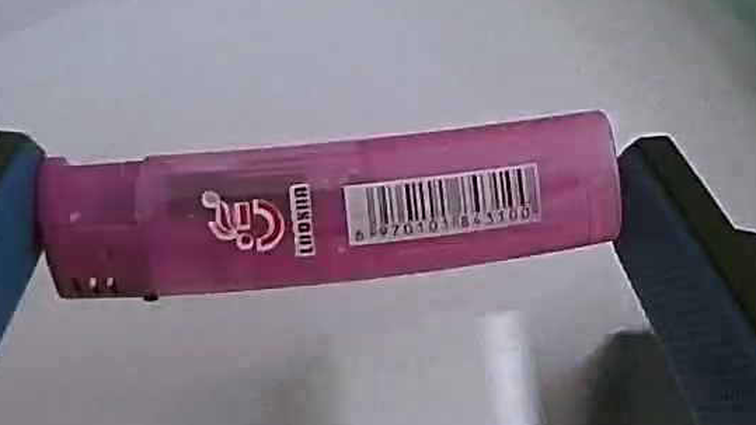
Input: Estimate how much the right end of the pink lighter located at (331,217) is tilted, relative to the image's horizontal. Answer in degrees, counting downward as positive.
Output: -6
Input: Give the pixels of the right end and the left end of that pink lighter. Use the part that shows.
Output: (623,172) and (37,237)
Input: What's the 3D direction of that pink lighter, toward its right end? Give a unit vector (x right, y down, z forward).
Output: [0.99, -0.12, 0.04]
